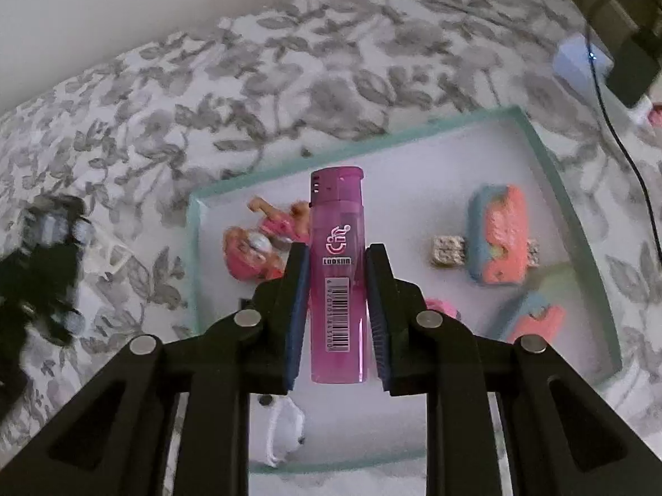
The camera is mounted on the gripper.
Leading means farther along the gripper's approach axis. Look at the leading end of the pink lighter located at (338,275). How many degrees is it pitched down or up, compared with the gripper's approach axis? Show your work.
Ends: upper (337,166); lower (338,383)
Axis, lower to upper (right, down, forward): (0.00, -0.98, 0.21)
Fingers: (0.00, -0.48, 0.87)
Result: up by 49 degrees
